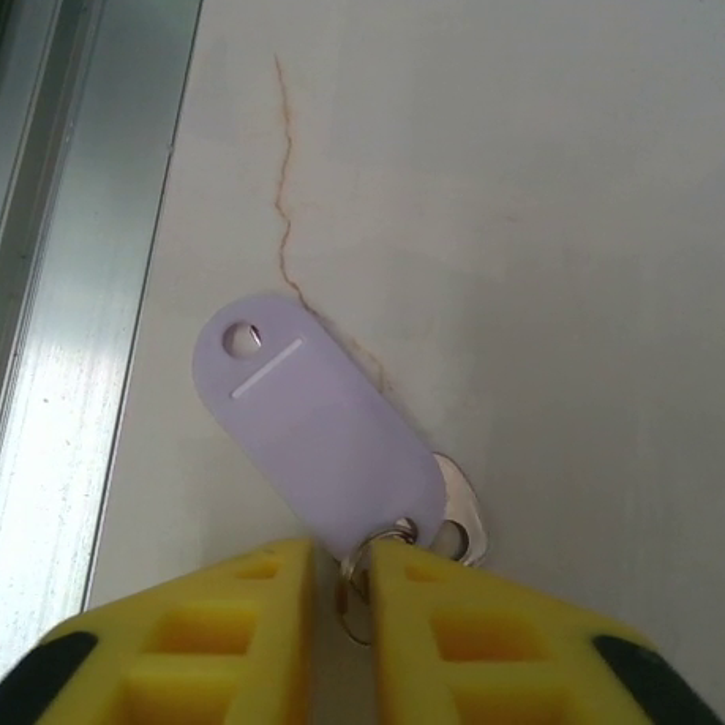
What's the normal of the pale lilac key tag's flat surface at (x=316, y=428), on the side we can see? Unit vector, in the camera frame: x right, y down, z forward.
(0.13, -0.14, -0.98)
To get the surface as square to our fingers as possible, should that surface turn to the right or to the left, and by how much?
turn it 6° to the left
